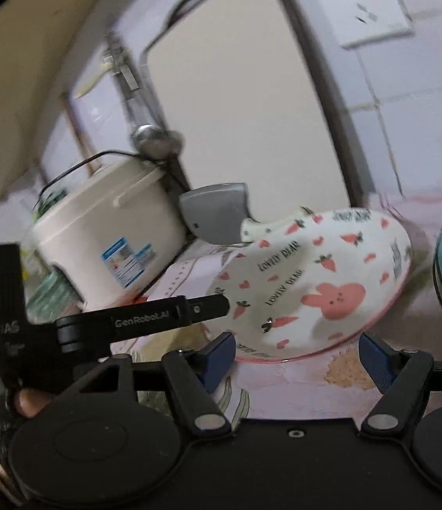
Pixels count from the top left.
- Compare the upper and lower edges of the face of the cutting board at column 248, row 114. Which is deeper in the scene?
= the lower edge
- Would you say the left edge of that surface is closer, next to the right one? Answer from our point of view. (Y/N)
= N
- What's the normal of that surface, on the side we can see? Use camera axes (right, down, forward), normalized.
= [-0.64, 0.49, -0.59]
